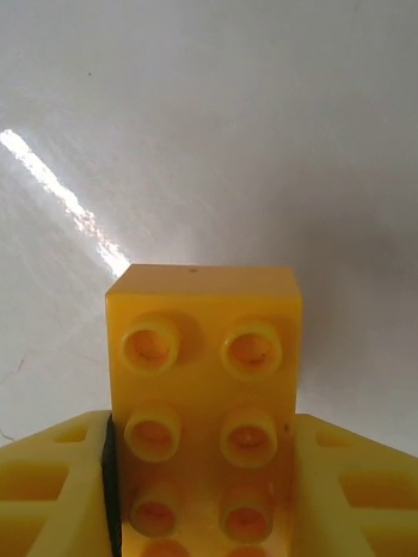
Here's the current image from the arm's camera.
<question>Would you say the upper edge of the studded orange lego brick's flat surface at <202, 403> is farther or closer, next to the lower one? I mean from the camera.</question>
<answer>closer</answer>
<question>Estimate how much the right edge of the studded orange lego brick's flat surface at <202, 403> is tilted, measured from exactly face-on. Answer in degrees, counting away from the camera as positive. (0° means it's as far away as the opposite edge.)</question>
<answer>-3</answer>
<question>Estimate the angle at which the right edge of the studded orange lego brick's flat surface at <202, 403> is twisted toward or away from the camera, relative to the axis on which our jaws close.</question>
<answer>3° toward the camera</answer>
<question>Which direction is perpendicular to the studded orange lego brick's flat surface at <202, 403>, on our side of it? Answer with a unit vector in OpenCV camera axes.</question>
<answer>[-0.04, 0.26, -0.97]</answer>
